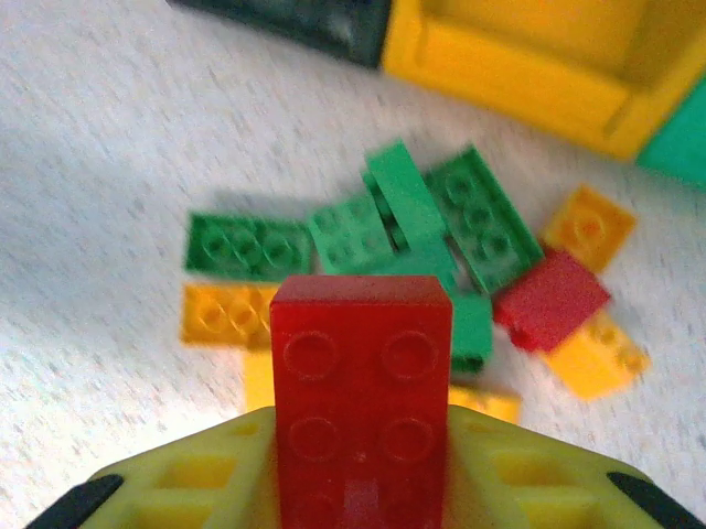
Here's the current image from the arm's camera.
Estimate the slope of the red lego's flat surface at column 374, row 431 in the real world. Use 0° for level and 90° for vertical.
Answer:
16°.
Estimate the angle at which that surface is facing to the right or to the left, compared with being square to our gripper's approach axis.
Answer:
0°.
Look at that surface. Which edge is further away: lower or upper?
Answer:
Lower.
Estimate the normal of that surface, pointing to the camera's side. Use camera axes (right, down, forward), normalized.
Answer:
(-0.01, 0.19, -0.98)
